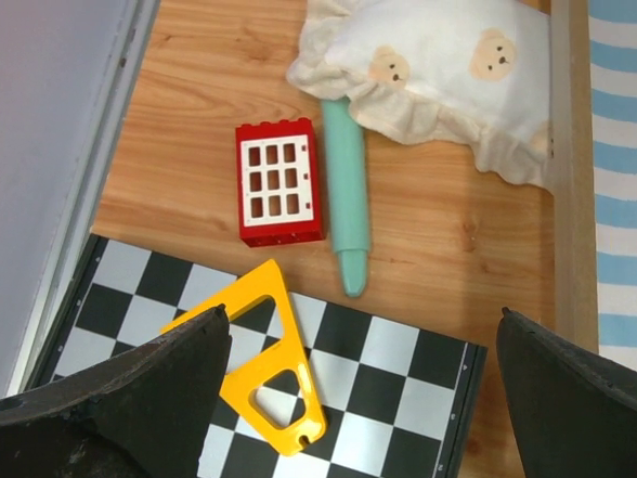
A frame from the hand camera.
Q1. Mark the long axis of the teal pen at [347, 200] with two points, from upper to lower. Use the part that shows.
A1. [341, 98] and [354, 296]

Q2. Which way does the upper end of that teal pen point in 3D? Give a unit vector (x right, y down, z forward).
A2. x=-0.05, y=-0.98, z=0.21

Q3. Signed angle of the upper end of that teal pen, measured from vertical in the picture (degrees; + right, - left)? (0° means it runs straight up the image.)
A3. -4

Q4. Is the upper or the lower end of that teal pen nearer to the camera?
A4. Lower

